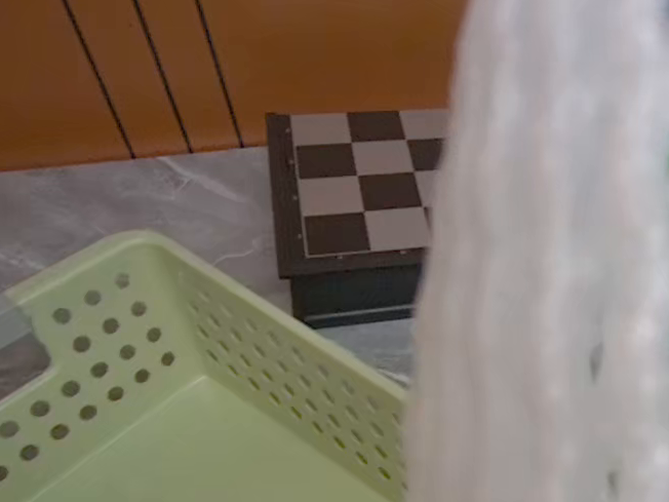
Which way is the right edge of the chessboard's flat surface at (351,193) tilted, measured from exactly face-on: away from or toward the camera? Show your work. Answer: Normal (right, down, forward): x=-0.15, y=-0.78, z=-0.60
Result: Toward.
